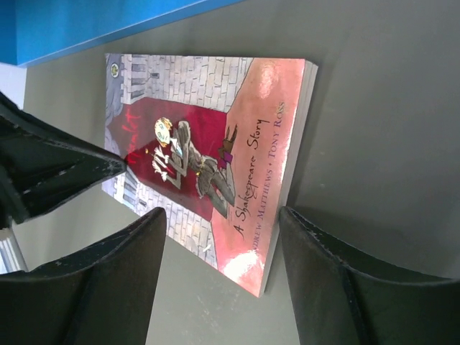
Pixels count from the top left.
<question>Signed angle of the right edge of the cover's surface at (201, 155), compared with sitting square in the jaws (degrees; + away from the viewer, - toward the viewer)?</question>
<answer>-42</answer>
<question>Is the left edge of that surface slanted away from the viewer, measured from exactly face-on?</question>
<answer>Yes.</answer>
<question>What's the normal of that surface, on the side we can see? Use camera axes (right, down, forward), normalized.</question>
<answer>x=-0.65, y=0.07, z=-0.75</answer>
